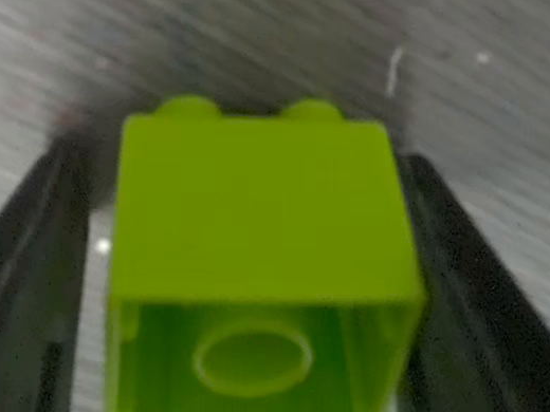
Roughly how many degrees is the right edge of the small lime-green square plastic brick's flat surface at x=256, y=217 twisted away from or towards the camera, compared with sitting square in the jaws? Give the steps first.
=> Normal (right, down, forward): x=0.09, y=-0.38, z=-0.92
Line between the fingertips: x=1.00, y=0.00, z=0.03
Result: 3 degrees away
